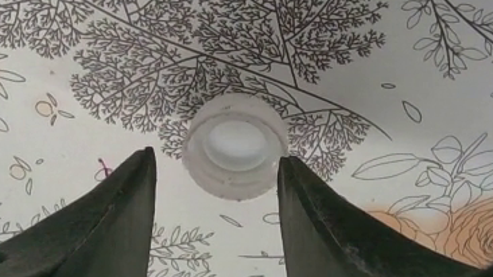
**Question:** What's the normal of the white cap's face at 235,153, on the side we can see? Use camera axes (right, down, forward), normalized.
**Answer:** (-0.03, 0.47, -0.88)

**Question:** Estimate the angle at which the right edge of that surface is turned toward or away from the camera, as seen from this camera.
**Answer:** Toward by 3 degrees

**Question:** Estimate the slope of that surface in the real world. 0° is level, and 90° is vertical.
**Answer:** 3 degrees

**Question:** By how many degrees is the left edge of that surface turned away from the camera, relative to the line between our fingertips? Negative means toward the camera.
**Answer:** 4

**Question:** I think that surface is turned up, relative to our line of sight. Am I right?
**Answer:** No

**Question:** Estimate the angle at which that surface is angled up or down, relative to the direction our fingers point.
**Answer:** Up by 26 degrees

